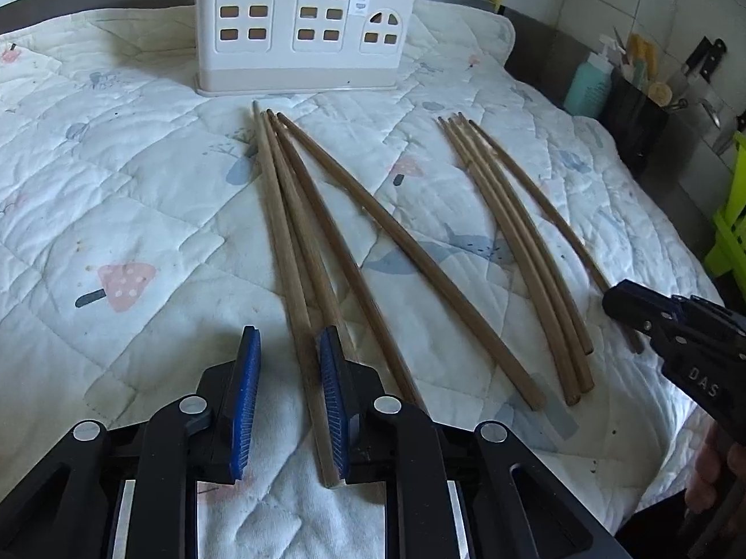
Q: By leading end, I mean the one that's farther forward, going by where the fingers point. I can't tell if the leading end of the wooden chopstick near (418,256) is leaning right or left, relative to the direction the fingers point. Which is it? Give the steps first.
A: Ends: upper (277,114); lower (541,408)
Axis, lower to upper (right, down, forward): (-0.59, -0.72, 0.36)
Fingers: (-0.23, -0.35, 0.91)
Result: left
